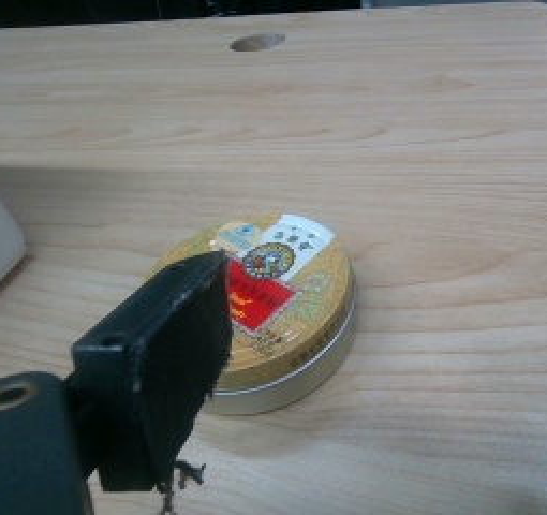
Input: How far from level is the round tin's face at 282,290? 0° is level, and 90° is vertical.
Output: 1°
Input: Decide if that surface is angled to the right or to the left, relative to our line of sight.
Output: left
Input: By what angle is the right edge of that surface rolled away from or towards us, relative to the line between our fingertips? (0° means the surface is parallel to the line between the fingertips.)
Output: towards by 5°
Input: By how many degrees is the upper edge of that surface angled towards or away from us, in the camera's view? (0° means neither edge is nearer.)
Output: away by 45°
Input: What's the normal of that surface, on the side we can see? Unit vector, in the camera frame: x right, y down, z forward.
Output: x=-0.21, y=-0.74, z=-0.65
